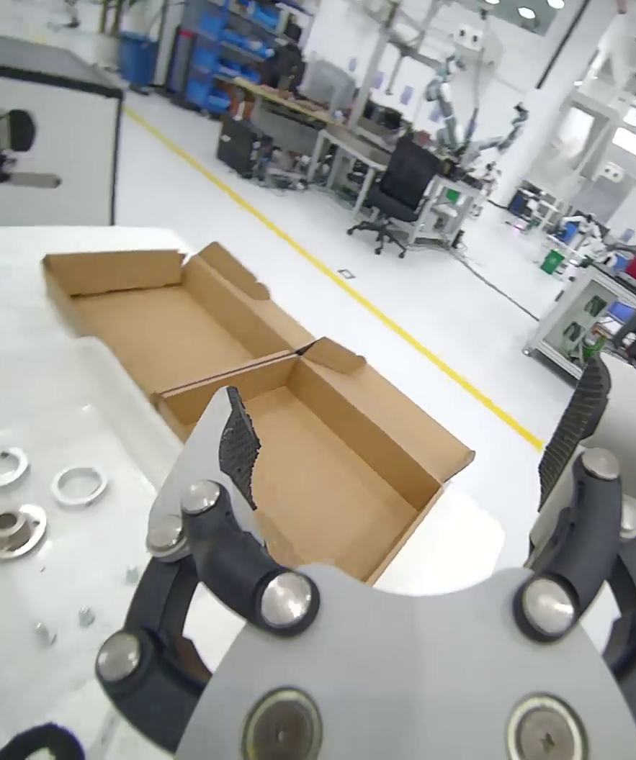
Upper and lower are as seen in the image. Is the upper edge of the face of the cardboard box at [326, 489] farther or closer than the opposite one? farther
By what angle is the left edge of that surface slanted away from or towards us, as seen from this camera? 19° towards
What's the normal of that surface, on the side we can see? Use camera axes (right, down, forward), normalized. x=0.28, y=-0.73, z=-0.62
